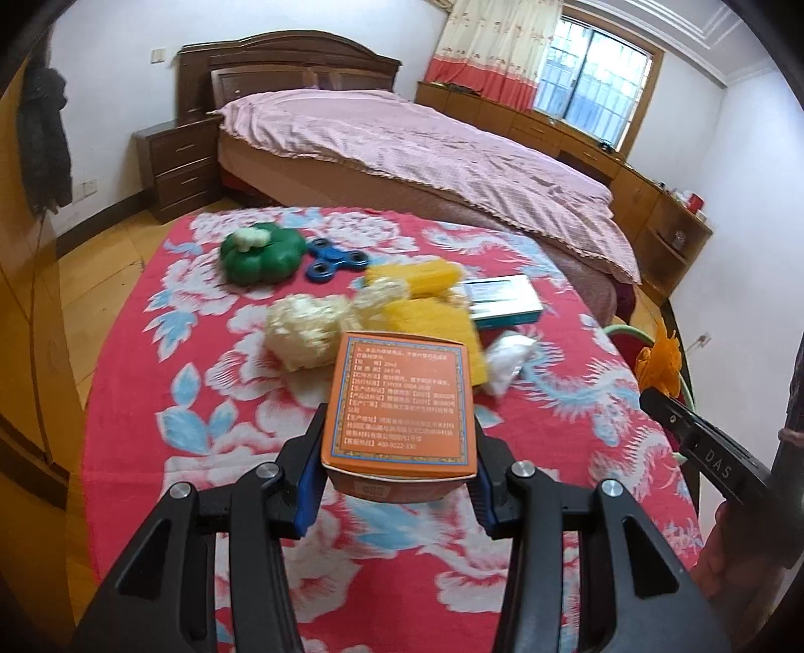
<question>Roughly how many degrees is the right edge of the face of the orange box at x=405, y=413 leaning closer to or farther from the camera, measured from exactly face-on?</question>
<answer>7° farther from the camera</answer>
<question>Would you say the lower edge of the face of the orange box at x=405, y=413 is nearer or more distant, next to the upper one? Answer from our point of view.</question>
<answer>Nearer</answer>
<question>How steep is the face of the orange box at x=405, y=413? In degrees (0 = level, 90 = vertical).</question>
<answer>10°</answer>
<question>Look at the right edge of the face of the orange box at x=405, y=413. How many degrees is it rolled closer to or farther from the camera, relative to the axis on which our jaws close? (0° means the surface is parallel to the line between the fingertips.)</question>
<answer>4° farther from the camera</answer>
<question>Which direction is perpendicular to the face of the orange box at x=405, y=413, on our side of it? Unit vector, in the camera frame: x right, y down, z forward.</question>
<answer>[0.10, -0.59, -0.80]</answer>
